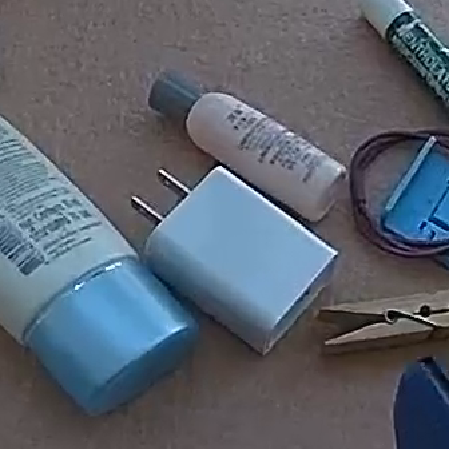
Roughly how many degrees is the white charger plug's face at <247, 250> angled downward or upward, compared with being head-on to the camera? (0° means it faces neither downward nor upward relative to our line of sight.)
Up by 26 degrees.
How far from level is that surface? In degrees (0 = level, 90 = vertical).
2 degrees.
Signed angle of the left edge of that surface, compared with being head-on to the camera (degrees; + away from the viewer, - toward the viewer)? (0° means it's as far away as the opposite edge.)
-3
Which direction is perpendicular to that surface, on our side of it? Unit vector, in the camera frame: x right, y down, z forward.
(0.02, -0.47, -0.89)
